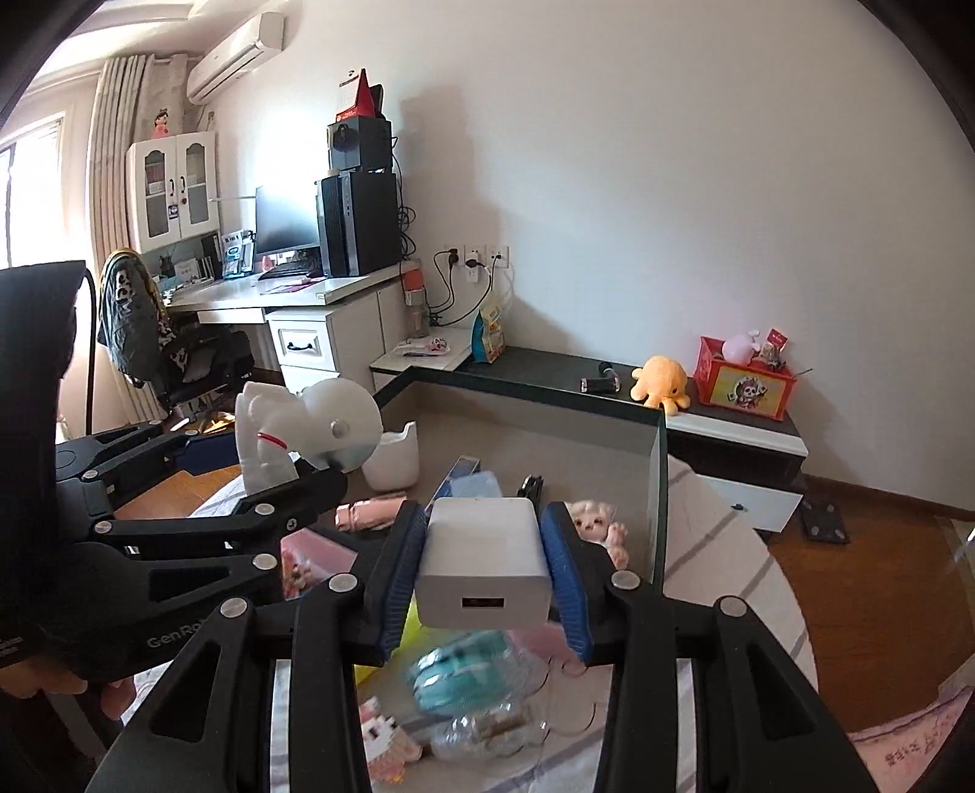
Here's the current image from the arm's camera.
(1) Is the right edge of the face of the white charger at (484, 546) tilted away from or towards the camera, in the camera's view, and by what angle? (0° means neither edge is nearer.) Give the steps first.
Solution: Normal (right, down, forward): (-0.04, -0.96, -0.29)
Result: 4° towards the camera
